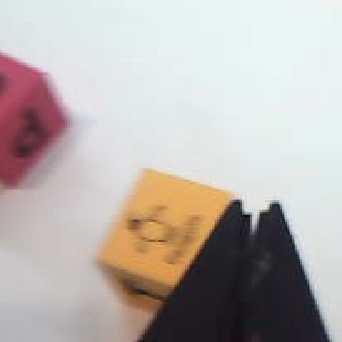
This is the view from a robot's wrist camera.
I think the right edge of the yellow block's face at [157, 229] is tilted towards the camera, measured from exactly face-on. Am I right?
Yes
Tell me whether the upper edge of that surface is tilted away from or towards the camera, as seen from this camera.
Away
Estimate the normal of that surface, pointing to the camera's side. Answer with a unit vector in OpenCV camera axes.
x=-0.22, y=-0.53, z=-0.82
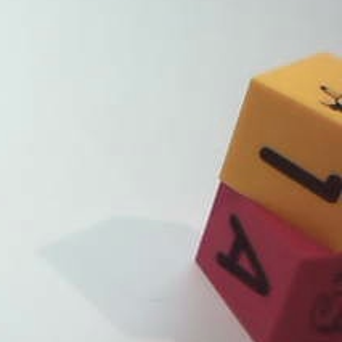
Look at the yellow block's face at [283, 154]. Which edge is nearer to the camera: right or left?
Right
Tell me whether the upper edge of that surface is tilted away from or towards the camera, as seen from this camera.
Towards
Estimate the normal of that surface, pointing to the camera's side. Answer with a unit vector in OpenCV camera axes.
x=-0.64, y=0.31, z=-0.70
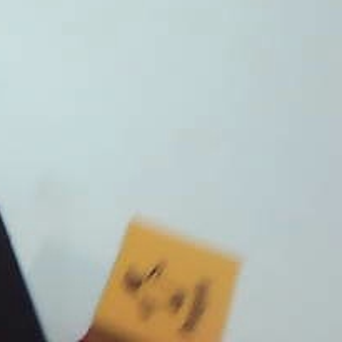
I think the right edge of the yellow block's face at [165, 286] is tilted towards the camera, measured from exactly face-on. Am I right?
No
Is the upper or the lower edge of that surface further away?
Upper
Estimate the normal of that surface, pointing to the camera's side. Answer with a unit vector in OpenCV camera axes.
x=0.12, y=-0.63, z=-0.76
